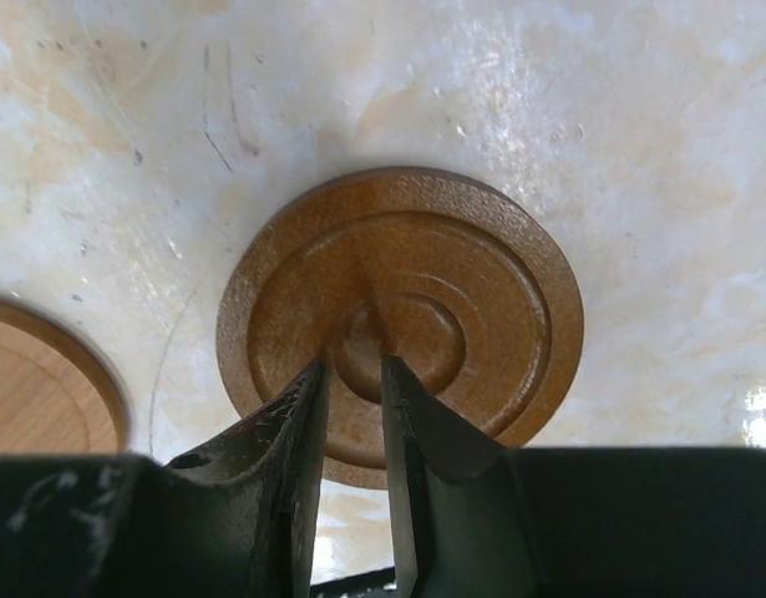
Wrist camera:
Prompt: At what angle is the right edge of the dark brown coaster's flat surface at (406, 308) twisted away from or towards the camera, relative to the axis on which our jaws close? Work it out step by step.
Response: Normal (right, down, forward): [0.00, 0.42, -0.91]
Line between the fingertips: [1.00, 0.01, 0.05]
Result: 2 degrees towards the camera

